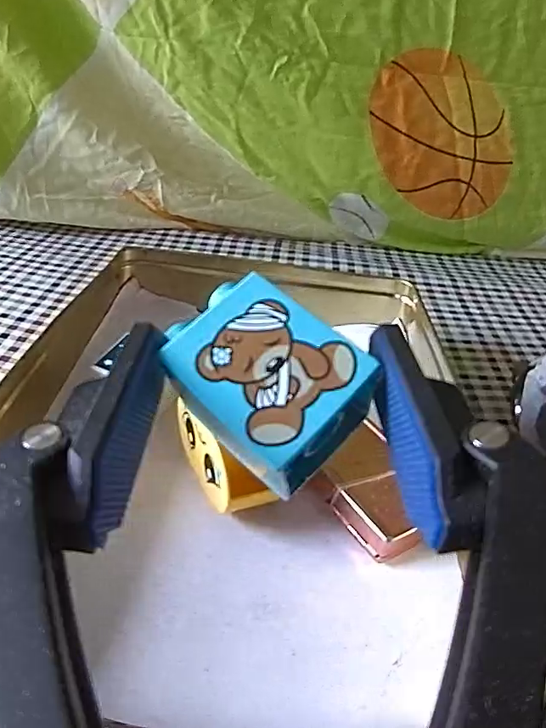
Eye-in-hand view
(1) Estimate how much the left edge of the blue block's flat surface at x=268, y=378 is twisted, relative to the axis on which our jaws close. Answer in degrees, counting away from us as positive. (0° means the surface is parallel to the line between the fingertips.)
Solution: 5
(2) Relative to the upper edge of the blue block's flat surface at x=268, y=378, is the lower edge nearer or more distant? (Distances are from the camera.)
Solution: Nearer.
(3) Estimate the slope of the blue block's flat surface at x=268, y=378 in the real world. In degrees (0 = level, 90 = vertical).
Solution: 32 degrees.
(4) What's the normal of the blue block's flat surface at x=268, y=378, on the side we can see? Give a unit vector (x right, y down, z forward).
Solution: x=-0.06, y=-0.42, z=-0.91
